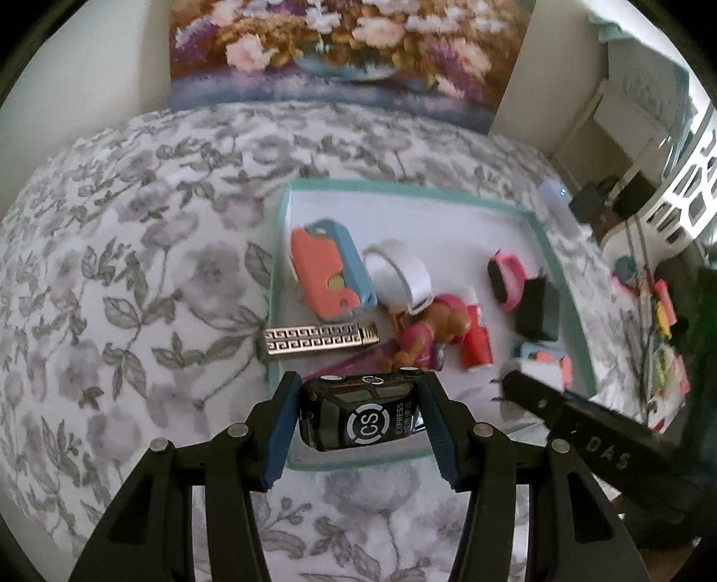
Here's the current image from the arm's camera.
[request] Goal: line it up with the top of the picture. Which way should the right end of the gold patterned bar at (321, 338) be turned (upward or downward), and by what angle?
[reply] turn it 6 degrees downward
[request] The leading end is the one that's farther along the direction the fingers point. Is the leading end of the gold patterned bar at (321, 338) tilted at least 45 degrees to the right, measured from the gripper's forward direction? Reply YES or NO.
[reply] YES
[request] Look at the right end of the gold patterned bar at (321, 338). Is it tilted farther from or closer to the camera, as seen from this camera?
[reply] farther from the camera
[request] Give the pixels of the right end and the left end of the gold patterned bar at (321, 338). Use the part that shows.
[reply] (378, 332) and (263, 343)
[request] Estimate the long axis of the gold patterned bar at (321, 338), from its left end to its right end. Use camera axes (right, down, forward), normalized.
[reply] (0.80, 0.00, 0.60)
